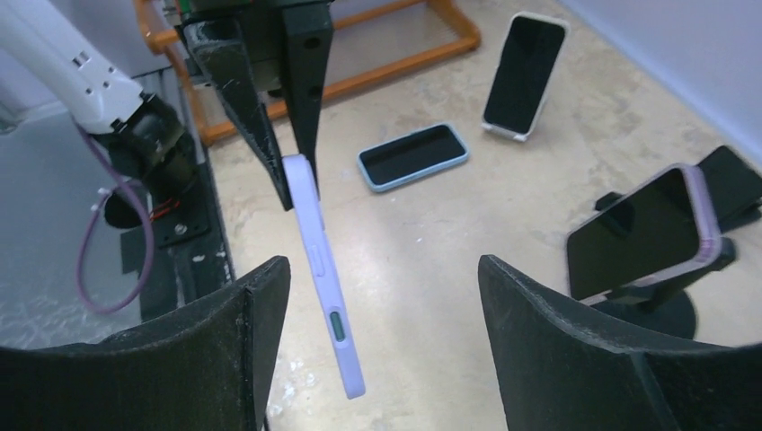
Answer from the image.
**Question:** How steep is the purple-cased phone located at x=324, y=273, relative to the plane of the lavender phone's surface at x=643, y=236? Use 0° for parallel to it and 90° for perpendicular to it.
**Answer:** 23°

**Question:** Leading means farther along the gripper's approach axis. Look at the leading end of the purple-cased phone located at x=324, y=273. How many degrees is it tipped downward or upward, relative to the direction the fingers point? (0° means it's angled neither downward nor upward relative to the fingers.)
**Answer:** up by 51°

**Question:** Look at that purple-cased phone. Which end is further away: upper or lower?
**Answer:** lower

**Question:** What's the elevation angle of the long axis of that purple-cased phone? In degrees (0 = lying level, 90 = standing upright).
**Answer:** 44°

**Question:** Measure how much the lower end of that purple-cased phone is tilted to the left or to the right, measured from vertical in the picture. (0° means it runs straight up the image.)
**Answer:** right by 15°

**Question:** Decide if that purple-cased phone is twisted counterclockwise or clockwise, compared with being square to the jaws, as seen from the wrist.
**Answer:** CCW

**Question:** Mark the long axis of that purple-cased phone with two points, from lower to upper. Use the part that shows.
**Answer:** x=357, y=397 and x=293, y=154

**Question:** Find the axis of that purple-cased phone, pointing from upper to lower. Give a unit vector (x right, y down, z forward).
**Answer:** [0.21, 0.96, 0.20]

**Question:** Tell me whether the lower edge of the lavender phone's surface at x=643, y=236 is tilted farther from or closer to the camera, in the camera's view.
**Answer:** closer

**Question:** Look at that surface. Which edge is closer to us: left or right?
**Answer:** right

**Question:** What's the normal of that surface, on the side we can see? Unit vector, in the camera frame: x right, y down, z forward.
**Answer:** [-0.98, -0.17, -0.10]

